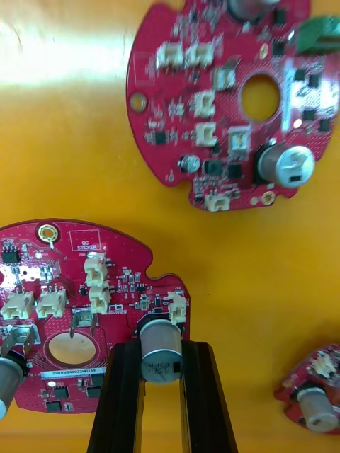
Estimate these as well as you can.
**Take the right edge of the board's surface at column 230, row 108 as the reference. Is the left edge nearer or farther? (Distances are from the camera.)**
nearer

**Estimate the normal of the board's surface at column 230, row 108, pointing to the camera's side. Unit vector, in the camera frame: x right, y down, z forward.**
(0.22, 0.29, -0.93)

